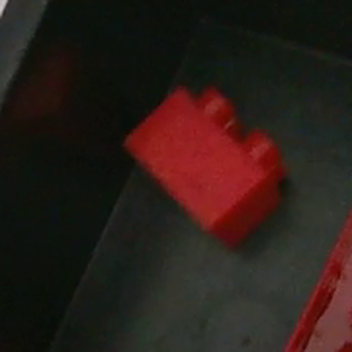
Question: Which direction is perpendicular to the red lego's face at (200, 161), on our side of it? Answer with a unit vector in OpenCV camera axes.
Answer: x=-0.20, y=-0.22, z=-0.95

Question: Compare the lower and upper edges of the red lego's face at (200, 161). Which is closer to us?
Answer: Lower.

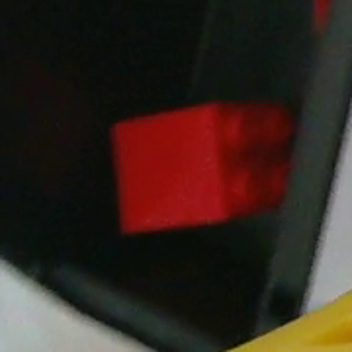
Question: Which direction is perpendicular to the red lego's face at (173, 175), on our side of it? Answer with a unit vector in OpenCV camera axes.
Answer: x=-0.70, y=0.10, z=-0.71

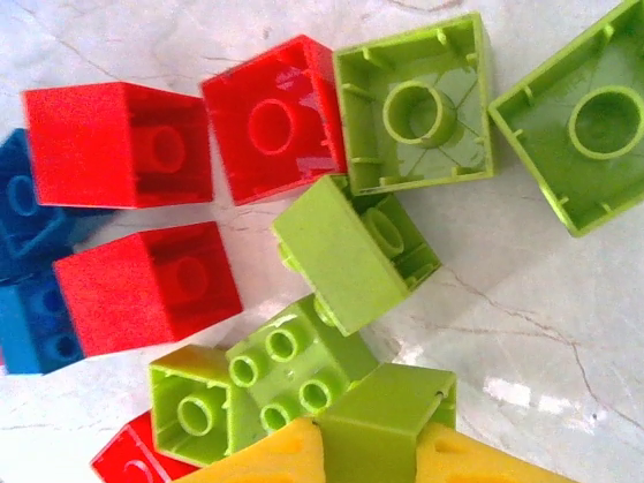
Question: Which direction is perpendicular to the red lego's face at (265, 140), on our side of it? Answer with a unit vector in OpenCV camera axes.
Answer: x=-0.36, y=0.11, z=-0.93

